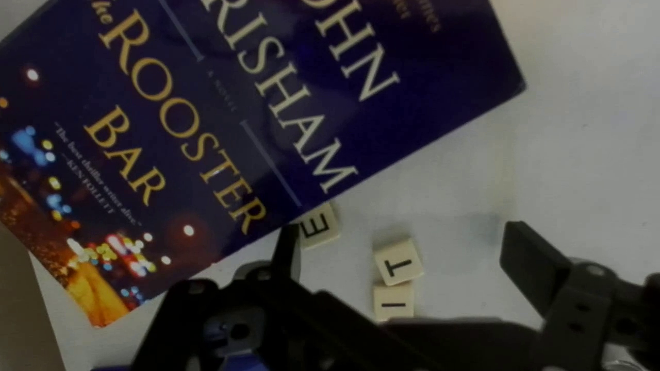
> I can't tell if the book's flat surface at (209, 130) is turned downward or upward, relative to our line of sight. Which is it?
down
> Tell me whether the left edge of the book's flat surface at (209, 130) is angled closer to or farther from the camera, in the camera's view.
farther
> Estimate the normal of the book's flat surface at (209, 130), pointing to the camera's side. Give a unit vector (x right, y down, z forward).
(-0.09, 0.31, -0.95)
